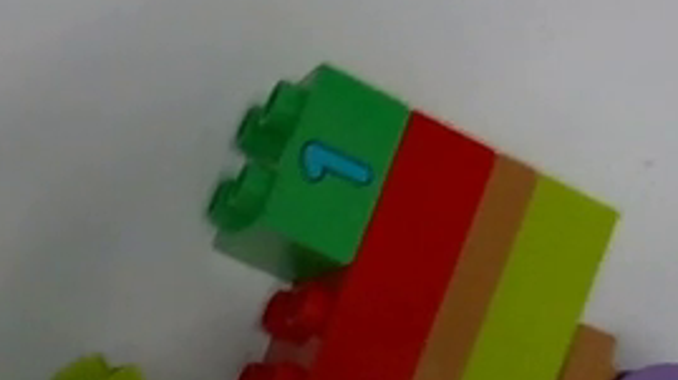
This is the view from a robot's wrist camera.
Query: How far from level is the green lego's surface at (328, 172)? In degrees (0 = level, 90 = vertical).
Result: 1 degree
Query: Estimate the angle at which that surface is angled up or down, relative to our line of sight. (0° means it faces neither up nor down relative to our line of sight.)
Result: 13 degrees up
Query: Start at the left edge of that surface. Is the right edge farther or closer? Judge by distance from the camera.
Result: Farther
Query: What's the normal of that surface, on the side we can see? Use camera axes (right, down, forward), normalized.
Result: [0.37, -0.20, -0.91]
